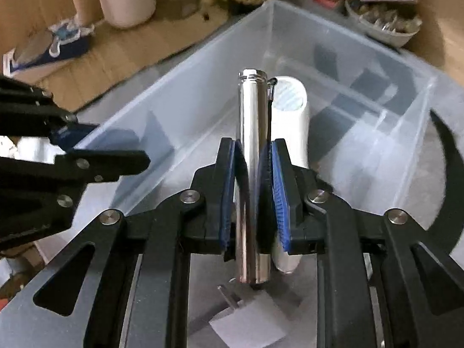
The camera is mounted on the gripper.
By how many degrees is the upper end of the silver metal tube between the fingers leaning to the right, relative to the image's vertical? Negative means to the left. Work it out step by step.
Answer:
Ends: upper 256,69; lower 245,283
Result: 3
